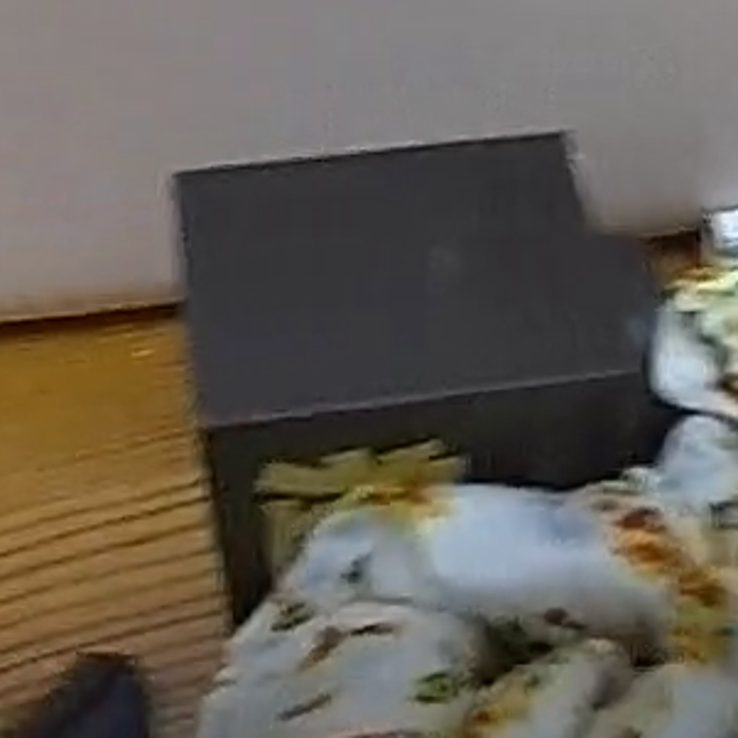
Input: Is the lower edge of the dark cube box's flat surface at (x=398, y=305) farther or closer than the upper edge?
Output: Closer
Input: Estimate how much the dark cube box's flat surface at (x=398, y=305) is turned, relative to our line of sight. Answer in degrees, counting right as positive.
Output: -3
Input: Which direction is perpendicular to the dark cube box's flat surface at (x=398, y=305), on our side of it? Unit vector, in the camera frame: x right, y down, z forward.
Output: [-0.05, -0.63, -0.77]
